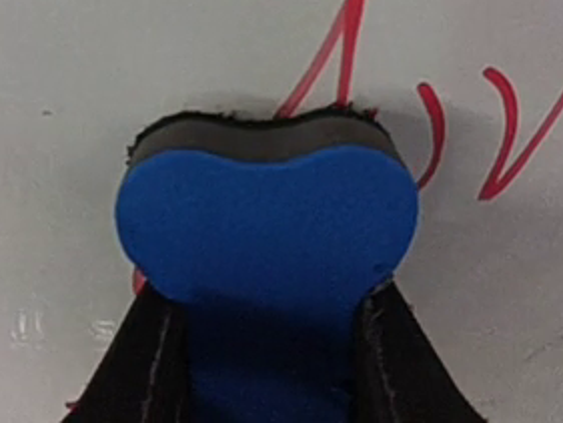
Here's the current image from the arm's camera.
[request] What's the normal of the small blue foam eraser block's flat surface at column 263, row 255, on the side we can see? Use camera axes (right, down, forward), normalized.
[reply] x=0.04, y=0.41, z=-0.91
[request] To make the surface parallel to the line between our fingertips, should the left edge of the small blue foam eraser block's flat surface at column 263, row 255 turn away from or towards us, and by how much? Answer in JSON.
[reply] {"turn": "away", "degrees": 1}
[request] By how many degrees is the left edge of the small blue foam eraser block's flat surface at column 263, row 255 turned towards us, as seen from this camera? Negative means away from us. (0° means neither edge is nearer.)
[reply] 1
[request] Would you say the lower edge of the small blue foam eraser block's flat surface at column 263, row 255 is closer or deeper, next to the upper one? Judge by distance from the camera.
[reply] deeper
